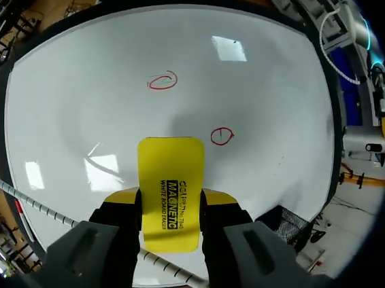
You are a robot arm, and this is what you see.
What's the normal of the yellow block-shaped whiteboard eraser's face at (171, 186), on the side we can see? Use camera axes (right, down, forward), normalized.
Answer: [0.18, 0.02, -0.98]
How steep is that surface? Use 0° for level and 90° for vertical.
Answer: 4 degrees
